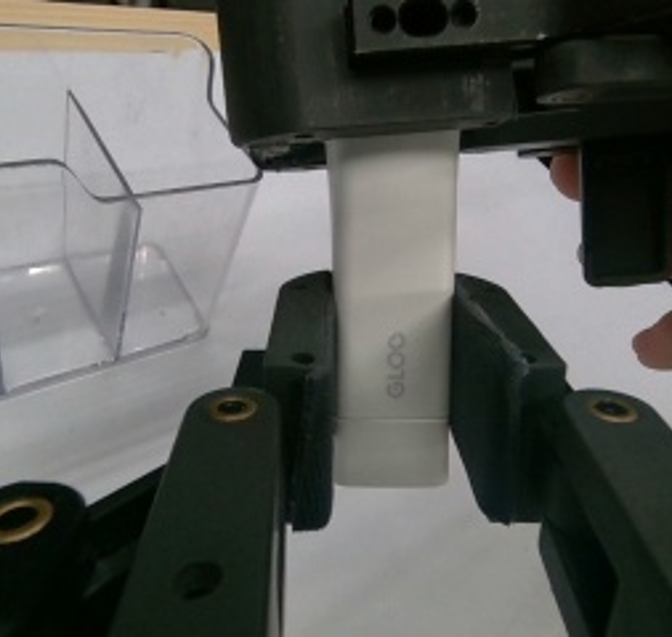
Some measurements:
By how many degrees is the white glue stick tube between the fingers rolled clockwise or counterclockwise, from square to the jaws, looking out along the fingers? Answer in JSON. {"direction": "none", "degrees": 0}
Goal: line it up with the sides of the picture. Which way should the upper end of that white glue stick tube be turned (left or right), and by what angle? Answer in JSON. {"turn": "left", "degrees": 1}
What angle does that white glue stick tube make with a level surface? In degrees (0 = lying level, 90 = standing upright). 50 deg
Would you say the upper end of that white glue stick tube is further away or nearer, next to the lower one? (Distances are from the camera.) nearer
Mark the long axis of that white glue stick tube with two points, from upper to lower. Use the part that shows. (397,133) and (391,484)
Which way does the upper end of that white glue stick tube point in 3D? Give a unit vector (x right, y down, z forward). (-0.01, -0.97, -0.24)
